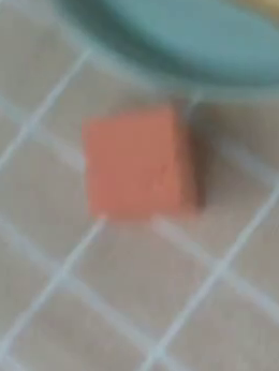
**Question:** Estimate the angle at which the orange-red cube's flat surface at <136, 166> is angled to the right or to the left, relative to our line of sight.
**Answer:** to the left by 14 deg

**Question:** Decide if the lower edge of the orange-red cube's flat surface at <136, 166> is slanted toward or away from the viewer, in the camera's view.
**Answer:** toward the viewer

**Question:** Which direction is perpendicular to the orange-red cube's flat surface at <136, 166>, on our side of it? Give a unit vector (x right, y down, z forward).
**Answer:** [-0.24, -0.16, -0.96]

